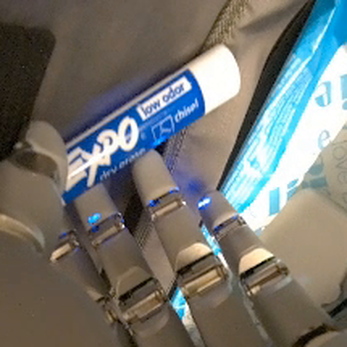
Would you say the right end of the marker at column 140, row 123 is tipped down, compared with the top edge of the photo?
no
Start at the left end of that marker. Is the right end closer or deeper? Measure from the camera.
deeper
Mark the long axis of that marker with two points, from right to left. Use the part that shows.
column 234, row 58 and column 54, row 182
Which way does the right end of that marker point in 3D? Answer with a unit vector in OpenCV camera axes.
x=0.82, y=-0.51, z=0.27
